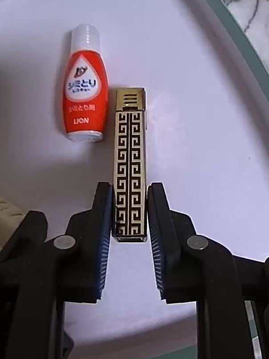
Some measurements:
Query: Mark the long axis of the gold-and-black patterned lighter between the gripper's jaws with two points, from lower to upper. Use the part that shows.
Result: (129, 241) and (130, 88)
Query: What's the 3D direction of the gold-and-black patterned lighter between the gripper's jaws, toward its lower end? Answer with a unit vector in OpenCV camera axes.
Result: x=0.00, y=0.99, z=-0.12
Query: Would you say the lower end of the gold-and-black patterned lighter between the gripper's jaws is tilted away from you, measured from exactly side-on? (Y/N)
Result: N
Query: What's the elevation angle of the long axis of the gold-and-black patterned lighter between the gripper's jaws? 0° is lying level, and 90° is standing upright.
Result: 2°
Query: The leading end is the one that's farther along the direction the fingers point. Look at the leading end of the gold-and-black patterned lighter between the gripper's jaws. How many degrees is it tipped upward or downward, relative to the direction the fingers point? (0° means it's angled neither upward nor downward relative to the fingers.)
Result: 55° up
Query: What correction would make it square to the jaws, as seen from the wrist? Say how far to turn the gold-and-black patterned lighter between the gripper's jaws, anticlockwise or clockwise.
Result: 0°
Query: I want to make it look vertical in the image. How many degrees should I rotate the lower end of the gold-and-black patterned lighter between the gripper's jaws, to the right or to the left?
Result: 0°
